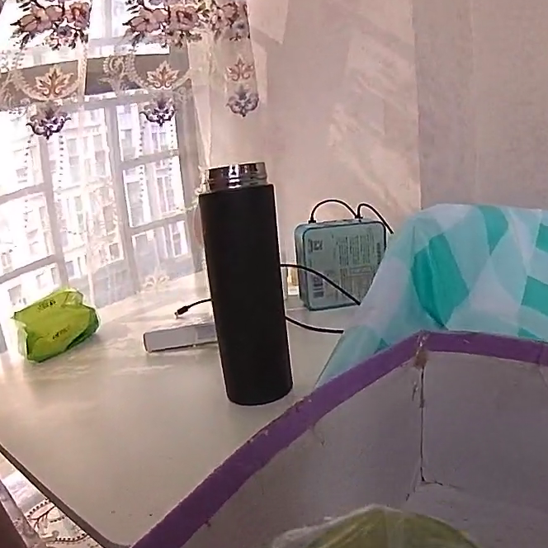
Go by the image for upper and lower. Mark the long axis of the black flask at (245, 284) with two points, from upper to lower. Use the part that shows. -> (232, 165) and (263, 404)
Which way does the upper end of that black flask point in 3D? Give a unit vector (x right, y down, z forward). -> x=-0.12, y=-0.98, z=-0.18
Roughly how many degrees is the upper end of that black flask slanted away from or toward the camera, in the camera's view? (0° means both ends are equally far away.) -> 12° toward
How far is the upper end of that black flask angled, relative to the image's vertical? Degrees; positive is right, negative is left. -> -7
